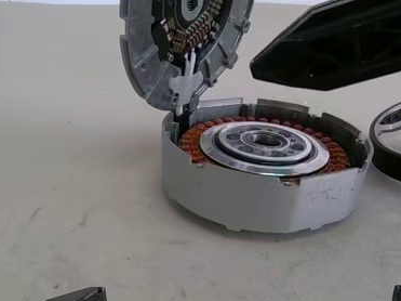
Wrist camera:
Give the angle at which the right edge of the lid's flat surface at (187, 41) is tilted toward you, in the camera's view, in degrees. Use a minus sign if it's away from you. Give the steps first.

Normal (right, down, forward): (0.71, 0.37, -0.59)
Result: -46

